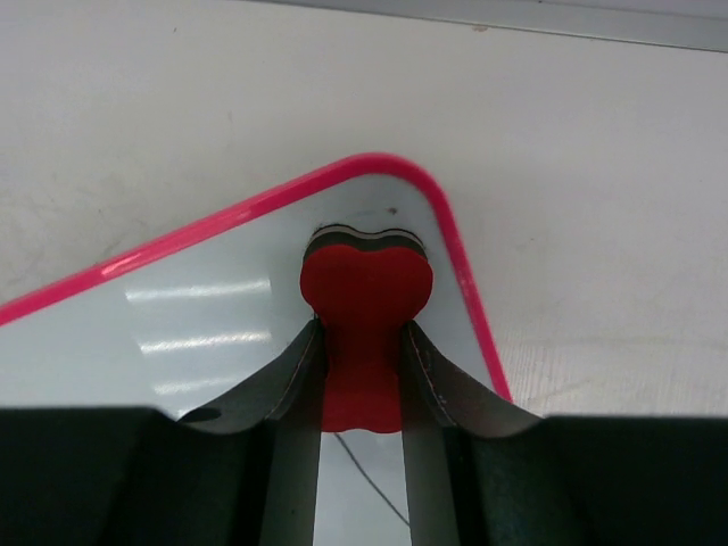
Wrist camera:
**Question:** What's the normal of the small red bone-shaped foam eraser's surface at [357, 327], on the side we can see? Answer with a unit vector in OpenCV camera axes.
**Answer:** [0.02, 0.41, -0.91]

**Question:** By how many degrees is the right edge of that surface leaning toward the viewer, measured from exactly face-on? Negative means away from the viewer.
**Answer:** 0

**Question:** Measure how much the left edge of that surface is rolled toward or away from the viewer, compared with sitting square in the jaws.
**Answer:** 1 degree toward

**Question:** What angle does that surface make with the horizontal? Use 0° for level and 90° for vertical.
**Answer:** 30 degrees

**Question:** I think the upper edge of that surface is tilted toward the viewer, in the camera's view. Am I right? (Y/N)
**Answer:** Y

